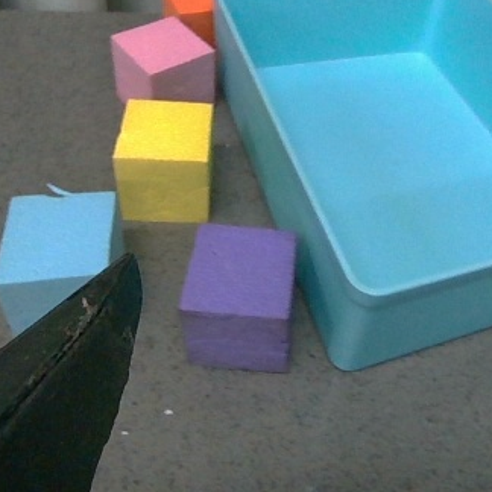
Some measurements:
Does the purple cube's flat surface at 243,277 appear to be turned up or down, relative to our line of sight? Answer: Up
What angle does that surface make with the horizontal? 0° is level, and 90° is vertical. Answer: 3°
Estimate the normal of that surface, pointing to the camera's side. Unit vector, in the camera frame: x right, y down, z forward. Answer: (0.00, -0.60, -0.80)
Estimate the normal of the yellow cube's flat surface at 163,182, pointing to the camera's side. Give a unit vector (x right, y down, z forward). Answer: (-0.03, 0.81, -0.58)
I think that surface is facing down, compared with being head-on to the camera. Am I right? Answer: Yes
